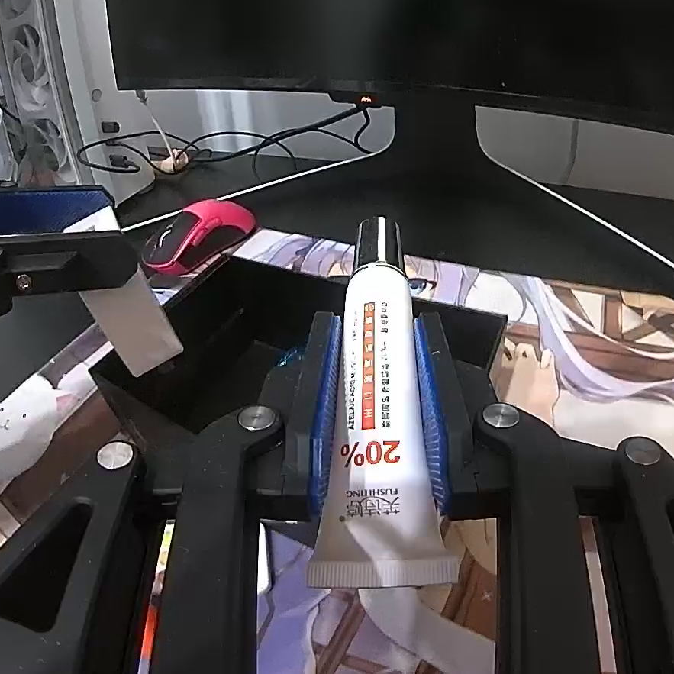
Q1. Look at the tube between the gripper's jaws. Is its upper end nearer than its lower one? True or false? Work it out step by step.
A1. Ends: upper (x=378, y=217); lower (x=376, y=589)
Axis, lower to upper (right, down, forward): (0.06, -0.81, 0.58)
Result: False

